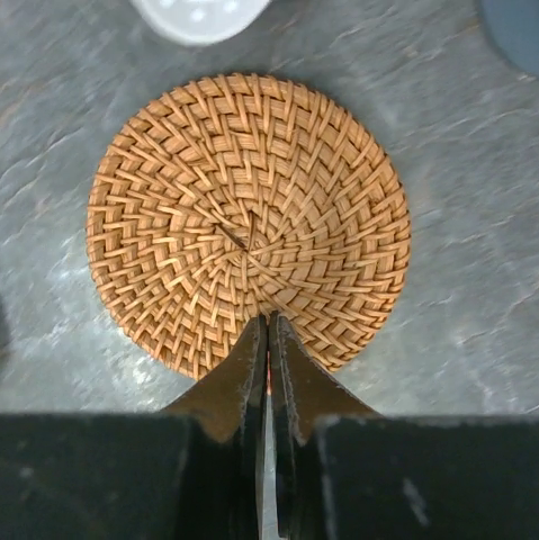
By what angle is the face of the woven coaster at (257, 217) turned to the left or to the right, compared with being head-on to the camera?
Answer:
left by 4°
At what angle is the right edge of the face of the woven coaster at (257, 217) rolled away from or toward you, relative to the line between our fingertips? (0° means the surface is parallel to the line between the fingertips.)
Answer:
toward by 2°
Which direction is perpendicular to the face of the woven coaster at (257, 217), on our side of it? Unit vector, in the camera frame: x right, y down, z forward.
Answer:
(-0.04, 0.19, -0.98)
